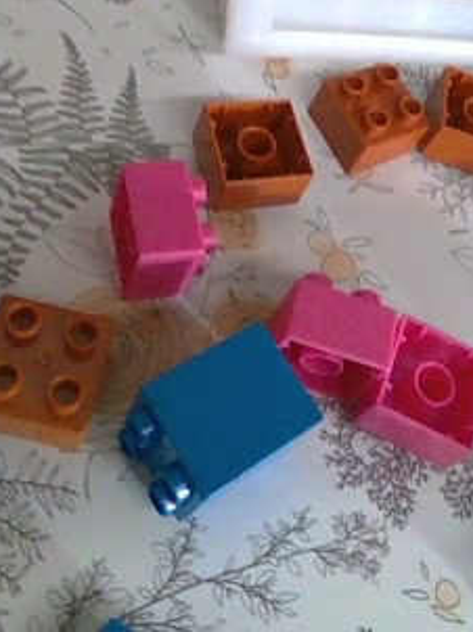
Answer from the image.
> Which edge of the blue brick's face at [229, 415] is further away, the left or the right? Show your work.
Normal (right, down, forward): x=0.22, y=-0.39, z=-0.90
Result: the right edge
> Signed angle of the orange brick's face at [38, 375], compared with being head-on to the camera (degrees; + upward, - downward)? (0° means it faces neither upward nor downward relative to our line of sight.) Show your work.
Normal (right, down, forward): x=0.23, y=-0.34, z=-0.91
Result: 16
